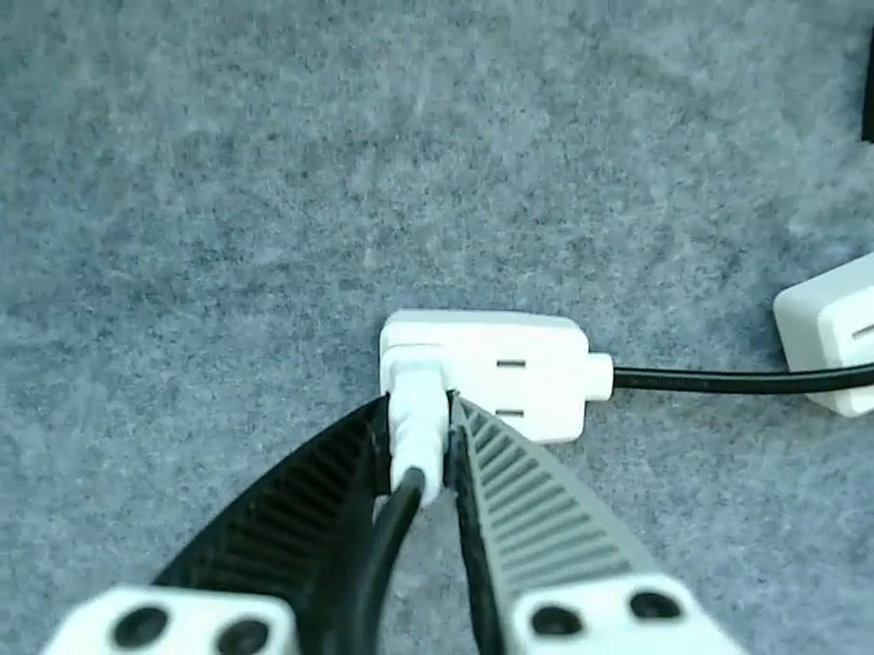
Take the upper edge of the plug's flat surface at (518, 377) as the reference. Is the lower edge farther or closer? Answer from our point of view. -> farther
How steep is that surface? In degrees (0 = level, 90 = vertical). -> 5°
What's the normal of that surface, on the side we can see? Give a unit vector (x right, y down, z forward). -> x=0.01, y=0.14, z=-0.99
